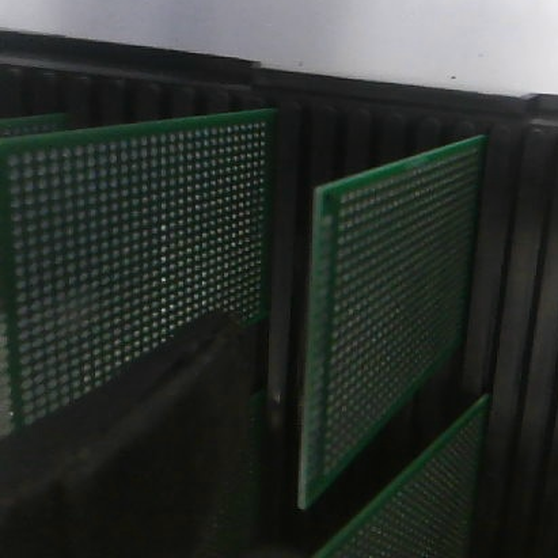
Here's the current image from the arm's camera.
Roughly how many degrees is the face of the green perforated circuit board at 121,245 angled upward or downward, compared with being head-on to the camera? Down by 16°
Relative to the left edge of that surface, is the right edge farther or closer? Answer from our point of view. Farther
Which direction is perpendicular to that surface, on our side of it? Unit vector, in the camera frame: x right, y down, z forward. [0.78, 0.24, -0.58]
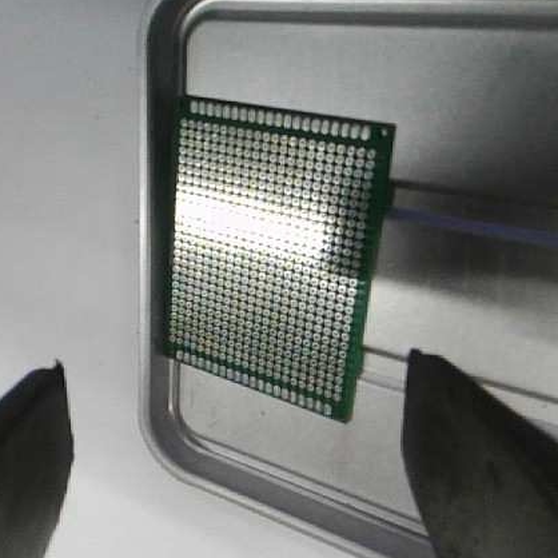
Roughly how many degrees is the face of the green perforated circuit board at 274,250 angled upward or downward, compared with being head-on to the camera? Down by 17°
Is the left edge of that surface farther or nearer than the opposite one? Farther
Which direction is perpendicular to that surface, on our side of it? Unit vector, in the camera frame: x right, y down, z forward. [-0.43, 0.30, -0.85]
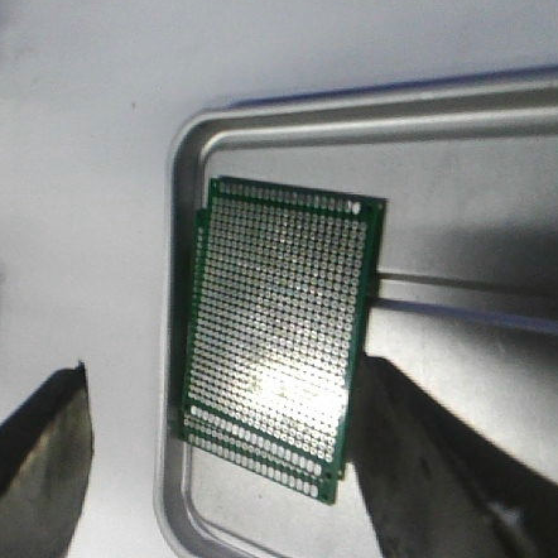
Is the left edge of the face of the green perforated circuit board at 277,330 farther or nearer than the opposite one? Farther
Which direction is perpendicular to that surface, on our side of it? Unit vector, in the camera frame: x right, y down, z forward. [-0.55, 0.06, -0.83]
